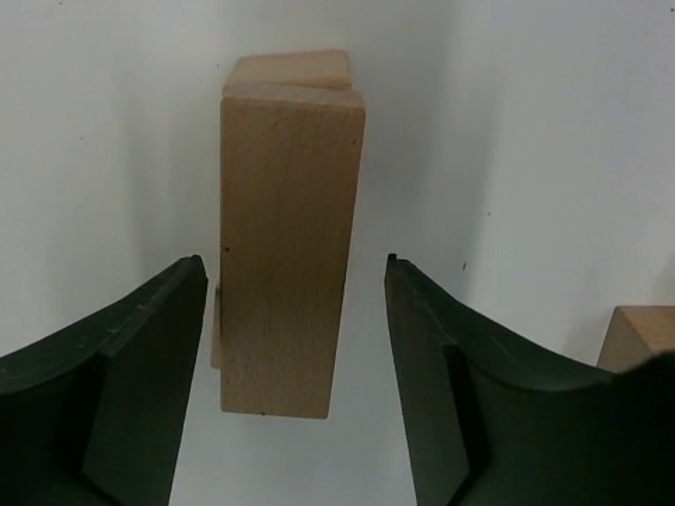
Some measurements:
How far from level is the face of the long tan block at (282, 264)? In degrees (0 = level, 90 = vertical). 2 deg
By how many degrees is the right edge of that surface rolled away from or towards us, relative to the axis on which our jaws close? 1 deg away
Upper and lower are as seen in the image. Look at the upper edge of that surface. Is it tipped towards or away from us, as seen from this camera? towards
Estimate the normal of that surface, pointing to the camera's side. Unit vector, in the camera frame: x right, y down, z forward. (0.05, 0.53, -0.85)
